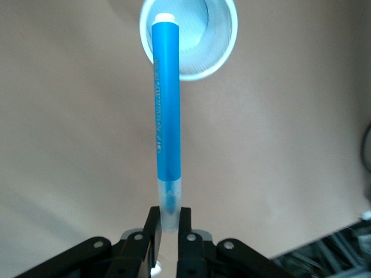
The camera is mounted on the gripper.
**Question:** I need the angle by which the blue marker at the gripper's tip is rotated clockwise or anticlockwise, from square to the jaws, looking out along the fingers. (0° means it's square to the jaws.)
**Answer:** 0°

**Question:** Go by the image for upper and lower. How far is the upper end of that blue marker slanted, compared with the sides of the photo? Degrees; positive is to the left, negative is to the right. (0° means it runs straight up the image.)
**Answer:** 2

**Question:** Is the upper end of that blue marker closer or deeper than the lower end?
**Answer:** closer

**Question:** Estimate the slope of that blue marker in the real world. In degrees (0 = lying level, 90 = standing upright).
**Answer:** 20°

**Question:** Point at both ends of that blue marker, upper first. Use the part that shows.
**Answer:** (x=165, y=13) and (x=172, y=231)

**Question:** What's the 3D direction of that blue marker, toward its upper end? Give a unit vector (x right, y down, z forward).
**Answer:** [-0.01, -0.97, -0.25]

